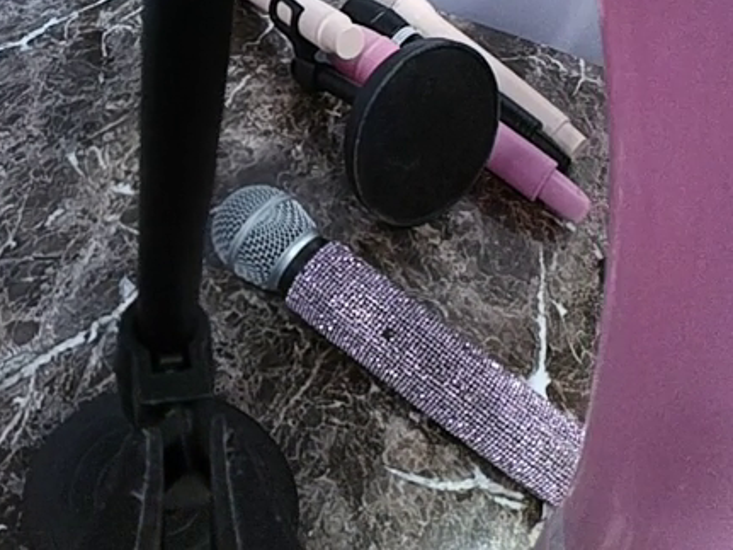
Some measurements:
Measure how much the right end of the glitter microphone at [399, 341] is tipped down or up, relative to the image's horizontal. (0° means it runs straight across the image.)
38° down.
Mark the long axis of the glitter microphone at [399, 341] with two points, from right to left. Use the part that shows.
[579, 479] and [220, 203]
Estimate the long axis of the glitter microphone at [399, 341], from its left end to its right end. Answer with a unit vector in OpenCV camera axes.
[0.79, 0.59, -0.15]
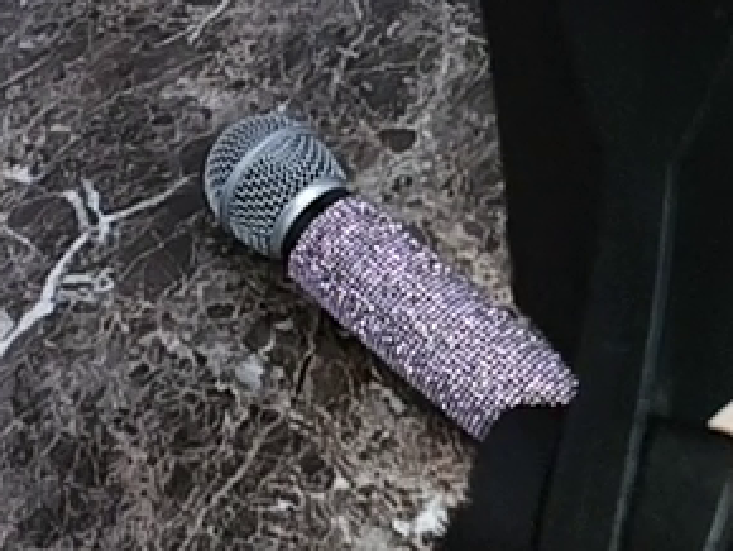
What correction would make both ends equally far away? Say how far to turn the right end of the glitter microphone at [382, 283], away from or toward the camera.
Turn it 20° away from the camera.
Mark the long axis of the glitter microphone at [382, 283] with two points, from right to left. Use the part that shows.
[551, 424] and [222, 133]
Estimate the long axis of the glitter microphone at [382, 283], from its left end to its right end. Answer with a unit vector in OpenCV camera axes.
[0.70, 0.63, -0.34]
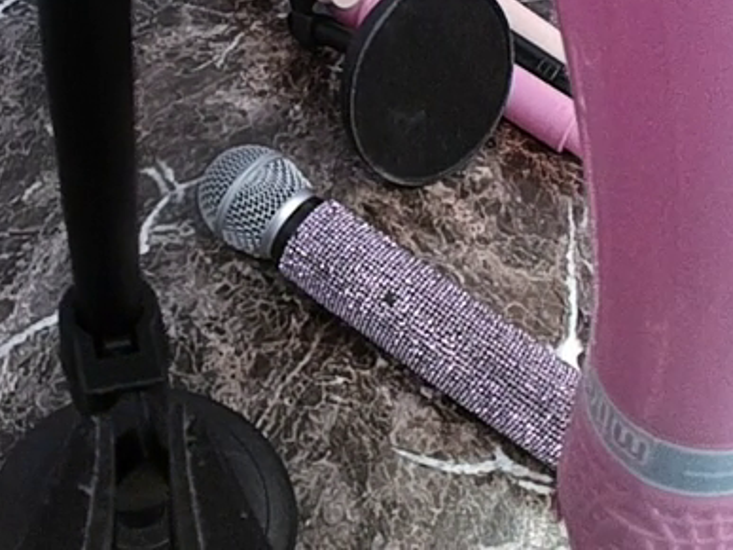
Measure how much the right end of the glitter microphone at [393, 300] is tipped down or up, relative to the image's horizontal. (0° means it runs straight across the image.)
35° down.
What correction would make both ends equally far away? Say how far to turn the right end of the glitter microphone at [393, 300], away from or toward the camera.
Turn it 8° away from the camera.
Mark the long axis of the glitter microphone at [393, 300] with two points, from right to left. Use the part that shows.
[580, 430] and [208, 169]
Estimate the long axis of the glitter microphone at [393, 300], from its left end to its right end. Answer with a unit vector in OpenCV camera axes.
[0.80, 0.56, -0.19]
